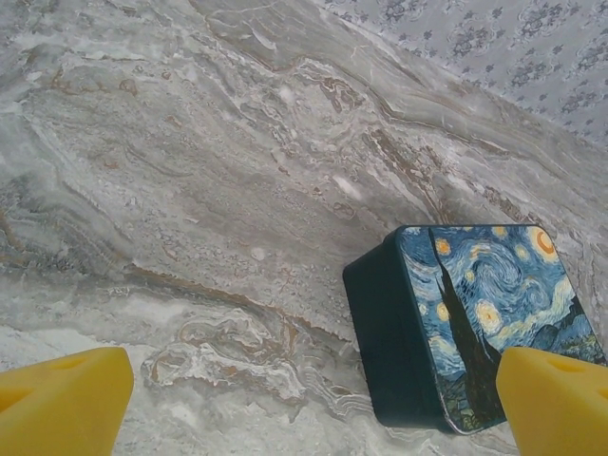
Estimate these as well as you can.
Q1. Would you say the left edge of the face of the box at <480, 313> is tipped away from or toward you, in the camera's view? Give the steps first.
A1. Normal (right, down, forward): [0.42, -0.40, -0.82]
Result: Toward

